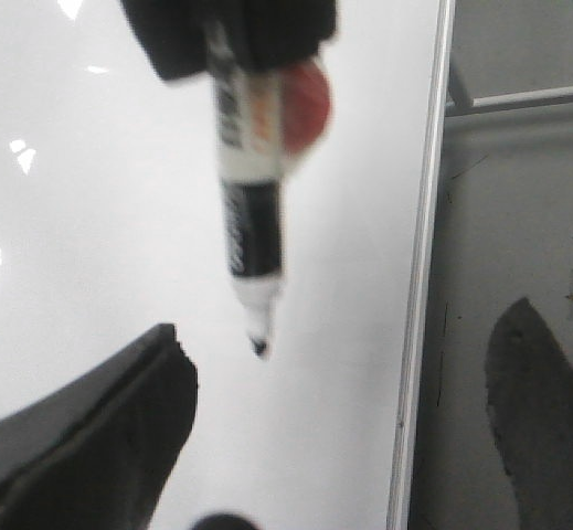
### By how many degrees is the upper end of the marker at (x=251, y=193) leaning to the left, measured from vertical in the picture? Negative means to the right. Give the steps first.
Ends: upper (x=240, y=21); lower (x=260, y=355)
Result: 3

